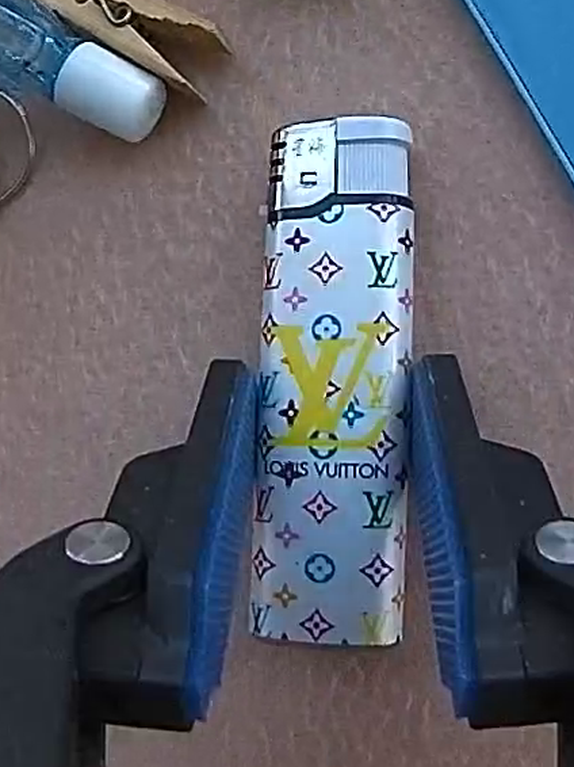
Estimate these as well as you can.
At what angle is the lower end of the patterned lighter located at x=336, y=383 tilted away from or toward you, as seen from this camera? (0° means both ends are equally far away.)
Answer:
toward me by 2°
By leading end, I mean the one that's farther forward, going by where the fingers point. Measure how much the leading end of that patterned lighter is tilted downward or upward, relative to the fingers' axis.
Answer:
upward by 59°
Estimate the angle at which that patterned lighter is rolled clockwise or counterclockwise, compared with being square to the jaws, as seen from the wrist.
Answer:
clockwise by 2°
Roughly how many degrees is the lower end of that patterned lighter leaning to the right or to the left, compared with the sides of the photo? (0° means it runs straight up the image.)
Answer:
to the left by 2°
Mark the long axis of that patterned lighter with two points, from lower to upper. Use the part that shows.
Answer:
x=327, y=648 and x=345, y=116
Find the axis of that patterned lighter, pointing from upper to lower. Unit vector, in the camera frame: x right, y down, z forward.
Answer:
(-0.04, 1.00, -0.03)
